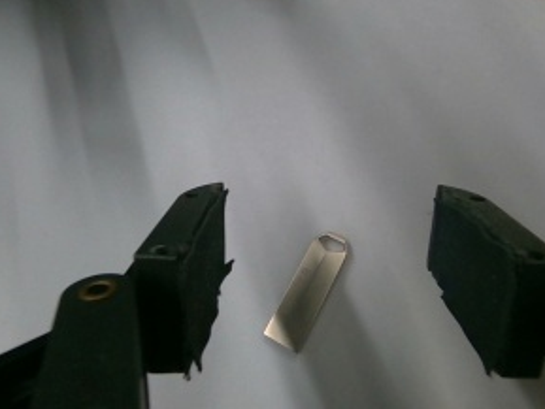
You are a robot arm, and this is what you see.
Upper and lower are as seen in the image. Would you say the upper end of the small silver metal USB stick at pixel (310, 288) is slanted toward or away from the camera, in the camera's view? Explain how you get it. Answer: Ends: upper (335, 234); lower (283, 346)
Axis, lower to upper (right, down, forward): (0.45, -0.84, 0.29)
Result: away from the camera
